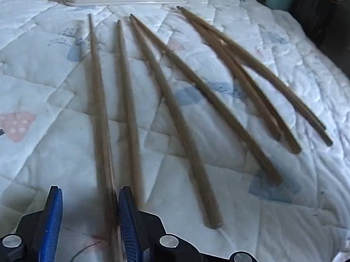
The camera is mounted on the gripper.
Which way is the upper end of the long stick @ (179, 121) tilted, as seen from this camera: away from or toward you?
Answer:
away
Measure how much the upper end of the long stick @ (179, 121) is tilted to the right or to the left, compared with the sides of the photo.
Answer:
left by 23°
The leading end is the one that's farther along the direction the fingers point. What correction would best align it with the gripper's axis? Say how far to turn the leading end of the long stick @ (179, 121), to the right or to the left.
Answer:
turn it right by 8°
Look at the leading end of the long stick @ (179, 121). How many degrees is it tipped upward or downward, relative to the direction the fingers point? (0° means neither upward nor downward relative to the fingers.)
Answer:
up by 37°
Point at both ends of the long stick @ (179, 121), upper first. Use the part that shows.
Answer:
(130, 20) and (217, 228)
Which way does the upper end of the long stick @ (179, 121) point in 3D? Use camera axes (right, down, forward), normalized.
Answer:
[-0.31, -0.78, 0.54]
